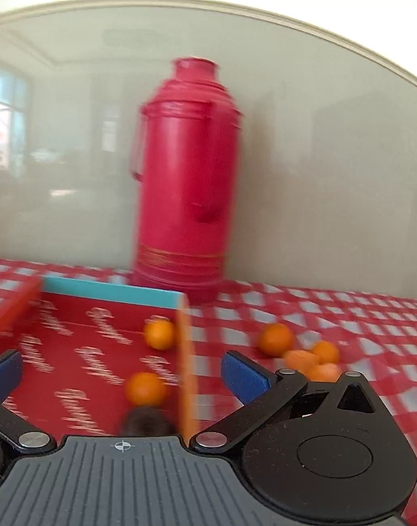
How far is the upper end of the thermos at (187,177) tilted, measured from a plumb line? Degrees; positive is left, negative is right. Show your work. Ends: upper (197,57); lower (171,297)
Axis, lower to upper (right, down, forward): x=0.17, y=-0.93, z=-0.32
Up: x=0.15, y=-0.94, z=-0.30
Result: -1
